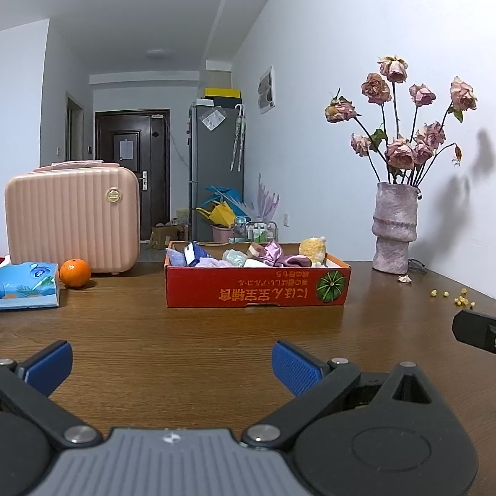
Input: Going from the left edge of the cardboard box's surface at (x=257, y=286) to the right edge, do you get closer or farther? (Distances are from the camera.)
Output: Farther.
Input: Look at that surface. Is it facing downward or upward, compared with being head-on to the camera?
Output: Down.
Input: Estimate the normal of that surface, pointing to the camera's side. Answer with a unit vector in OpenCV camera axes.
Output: x=0.20, y=0.25, z=-0.95
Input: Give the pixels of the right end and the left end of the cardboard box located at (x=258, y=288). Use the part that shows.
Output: (x=351, y=288) and (x=164, y=286)
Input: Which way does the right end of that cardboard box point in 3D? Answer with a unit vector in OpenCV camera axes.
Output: x=0.98, y=0.03, z=0.21
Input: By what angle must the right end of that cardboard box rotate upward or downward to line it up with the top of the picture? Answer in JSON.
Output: {"turn": "up", "degrees": 1}
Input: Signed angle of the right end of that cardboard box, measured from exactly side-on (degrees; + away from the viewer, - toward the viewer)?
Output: 16
